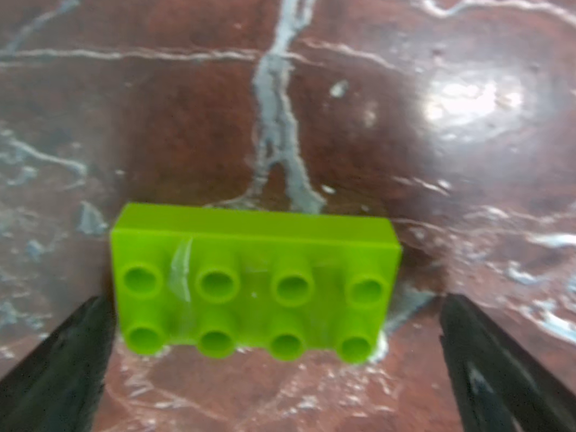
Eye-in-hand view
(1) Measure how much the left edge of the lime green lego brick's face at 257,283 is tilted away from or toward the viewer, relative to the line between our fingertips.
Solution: toward the viewer by 2 deg
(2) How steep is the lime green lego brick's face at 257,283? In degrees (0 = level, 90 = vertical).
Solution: 4 deg
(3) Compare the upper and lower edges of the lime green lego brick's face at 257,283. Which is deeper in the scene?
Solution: the lower edge
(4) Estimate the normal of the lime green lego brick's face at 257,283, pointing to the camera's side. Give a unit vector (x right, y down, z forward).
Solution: [0.06, 0.54, -0.84]
